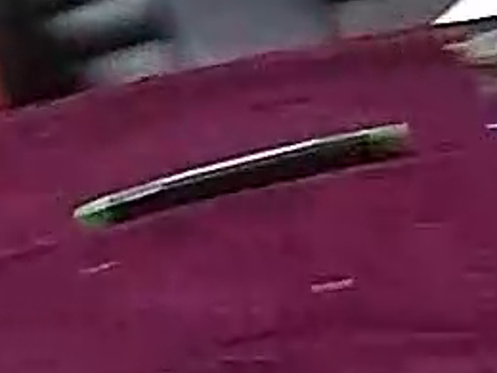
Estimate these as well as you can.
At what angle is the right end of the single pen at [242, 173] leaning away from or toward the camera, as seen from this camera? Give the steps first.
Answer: Ends: right [409, 136]; left [75, 219]
Axis, left to right (right, down, forward): [0.96, -0.28, -0.10]
Result: Toward the camera by 6 degrees
